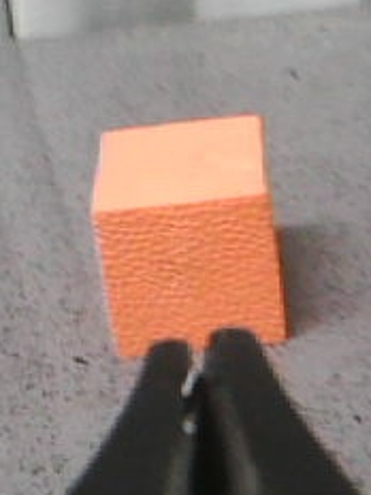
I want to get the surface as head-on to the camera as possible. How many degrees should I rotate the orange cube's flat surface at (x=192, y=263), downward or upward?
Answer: Turn it up by 34°.
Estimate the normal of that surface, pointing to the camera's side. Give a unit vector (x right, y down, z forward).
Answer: x=0.00, y=0.54, z=-0.84
